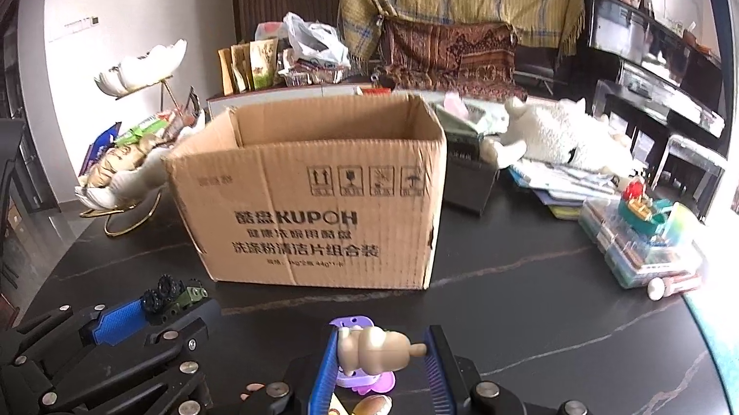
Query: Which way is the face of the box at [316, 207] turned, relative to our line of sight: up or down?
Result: down
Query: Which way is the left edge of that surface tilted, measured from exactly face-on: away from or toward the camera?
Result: away
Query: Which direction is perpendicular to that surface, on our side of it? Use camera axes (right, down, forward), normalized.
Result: x=-0.07, y=0.59, z=-0.81
